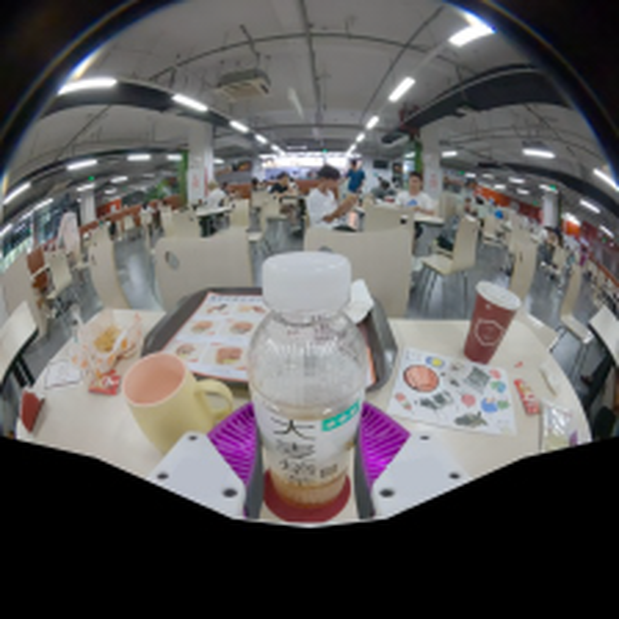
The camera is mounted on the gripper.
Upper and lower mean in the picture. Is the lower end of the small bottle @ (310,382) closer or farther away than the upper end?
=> farther away
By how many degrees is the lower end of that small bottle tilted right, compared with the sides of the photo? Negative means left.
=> 2
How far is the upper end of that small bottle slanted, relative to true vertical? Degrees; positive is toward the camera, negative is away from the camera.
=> -14
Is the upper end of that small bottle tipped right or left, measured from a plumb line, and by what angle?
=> left by 2°
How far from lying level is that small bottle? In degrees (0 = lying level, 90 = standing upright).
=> 76°
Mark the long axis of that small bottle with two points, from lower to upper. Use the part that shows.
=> (313,507) and (306,252)
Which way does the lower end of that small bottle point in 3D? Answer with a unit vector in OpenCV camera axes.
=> [0.02, 0.96, 0.27]
